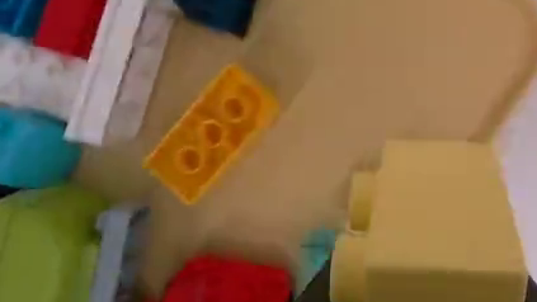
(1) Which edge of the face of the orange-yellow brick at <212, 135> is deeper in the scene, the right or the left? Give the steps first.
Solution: Normal (right, down, forward): [-0.27, 0.08, -0.96]
Result: Left
